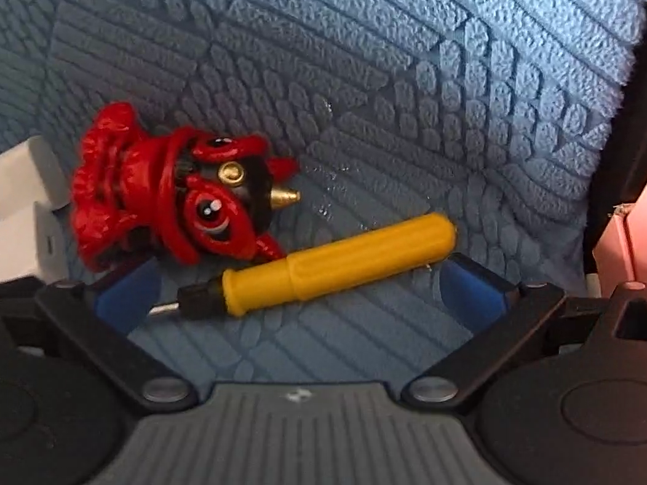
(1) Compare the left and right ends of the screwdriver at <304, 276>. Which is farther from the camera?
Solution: left
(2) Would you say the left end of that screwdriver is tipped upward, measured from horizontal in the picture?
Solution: no
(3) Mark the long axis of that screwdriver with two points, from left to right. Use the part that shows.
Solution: <150, 312> and <456, 229>
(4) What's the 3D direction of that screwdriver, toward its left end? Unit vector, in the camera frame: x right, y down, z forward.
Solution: x=-0.96, y=0.28, z=0.08
